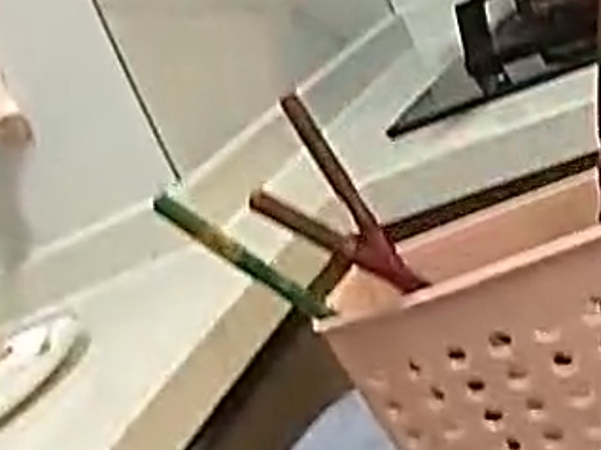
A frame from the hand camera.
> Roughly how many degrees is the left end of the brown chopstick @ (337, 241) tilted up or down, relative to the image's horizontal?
up by 26 degrees
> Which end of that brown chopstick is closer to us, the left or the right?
left
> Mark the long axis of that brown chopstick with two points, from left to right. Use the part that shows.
(249, 197) and (426, 284)
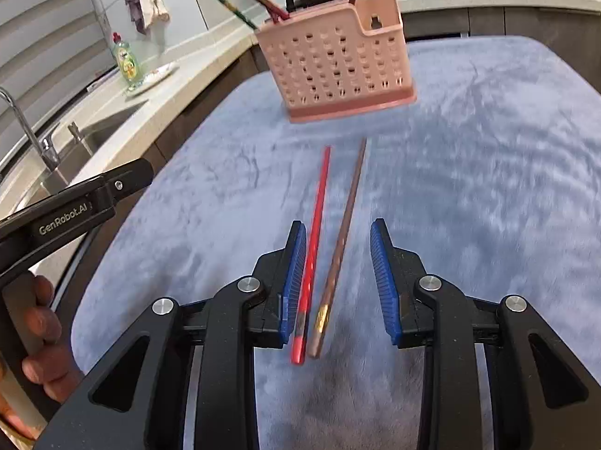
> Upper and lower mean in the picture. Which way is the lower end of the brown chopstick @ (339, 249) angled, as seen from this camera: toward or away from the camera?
toward
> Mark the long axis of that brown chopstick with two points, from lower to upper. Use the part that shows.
(312, 358) and (365, 138)
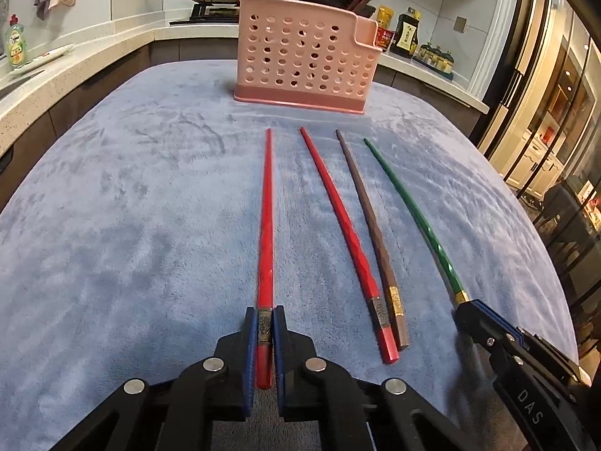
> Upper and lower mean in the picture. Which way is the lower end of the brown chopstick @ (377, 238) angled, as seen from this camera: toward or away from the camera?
toward
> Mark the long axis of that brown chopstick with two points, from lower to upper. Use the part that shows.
(402, 349) and (337, 130)
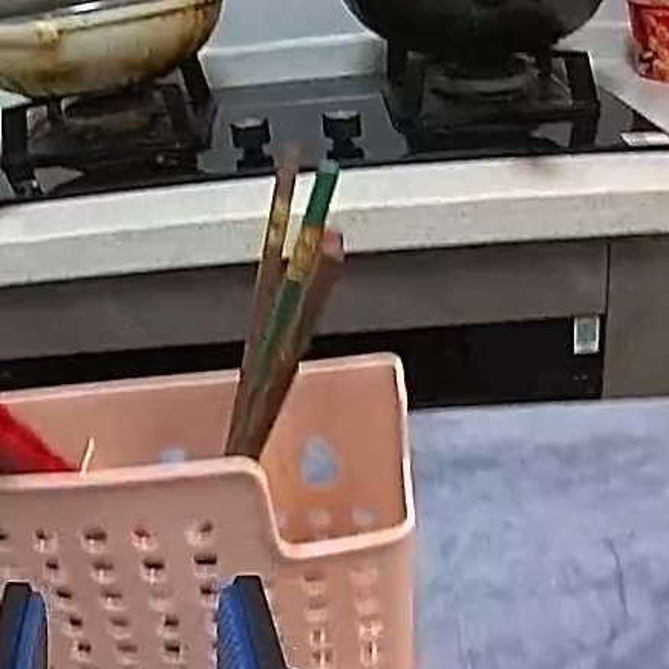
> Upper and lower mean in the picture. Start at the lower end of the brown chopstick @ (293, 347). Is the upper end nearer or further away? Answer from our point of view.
nearer
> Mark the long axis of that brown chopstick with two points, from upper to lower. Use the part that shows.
(342, 234) and (242, 460)
